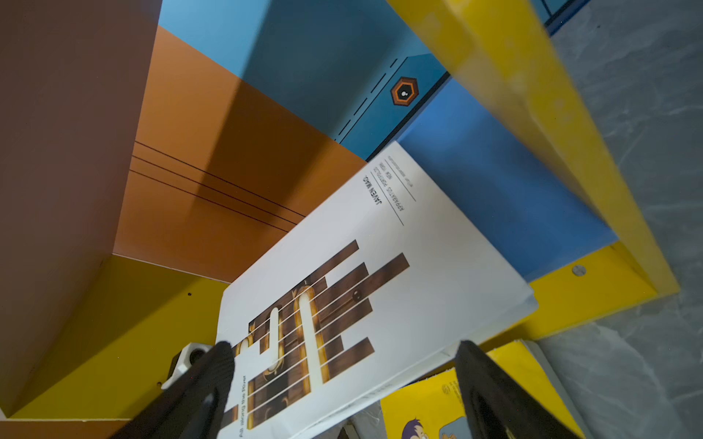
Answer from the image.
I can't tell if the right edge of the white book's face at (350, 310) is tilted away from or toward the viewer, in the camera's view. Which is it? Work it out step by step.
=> Normal (right, down, forward): (-0.60, -0.47, -0.65)
Result: toward
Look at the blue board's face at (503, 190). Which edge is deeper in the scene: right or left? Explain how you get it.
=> Normal (right, down, forward): (-0.79, -0.34, -0.52)
Result: left
